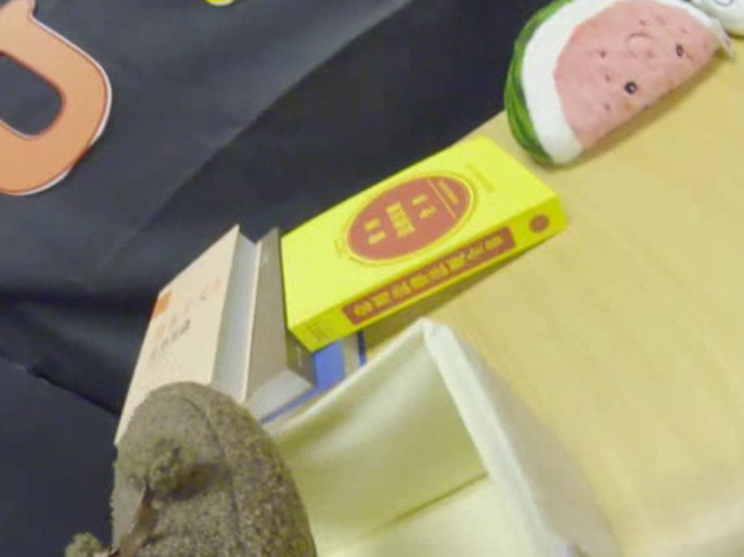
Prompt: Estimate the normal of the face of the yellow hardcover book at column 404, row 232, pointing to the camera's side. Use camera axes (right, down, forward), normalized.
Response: x=-0.43, y=-0.65, z=-0.63

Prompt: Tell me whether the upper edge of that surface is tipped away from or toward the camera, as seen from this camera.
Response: away from the camera

